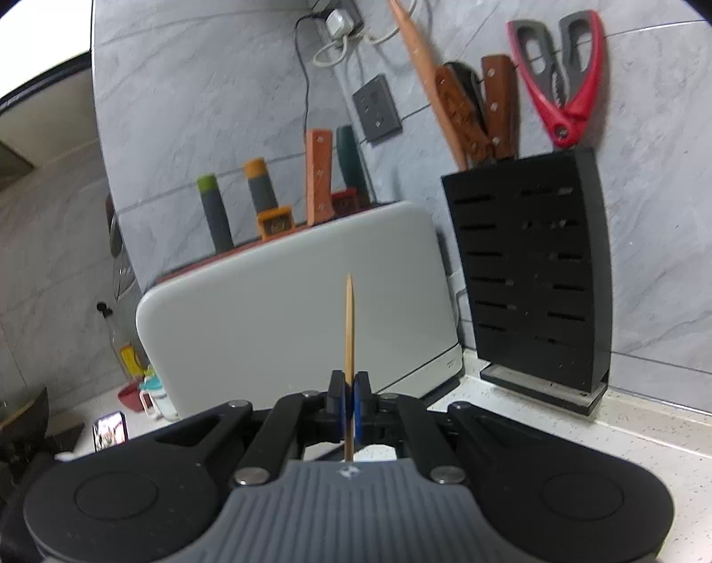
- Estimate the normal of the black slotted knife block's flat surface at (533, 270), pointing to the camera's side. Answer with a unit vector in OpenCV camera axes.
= (-0.83, 0.34, -0.44)
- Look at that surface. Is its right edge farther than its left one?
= No
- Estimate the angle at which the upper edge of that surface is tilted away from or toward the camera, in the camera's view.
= 21° toward
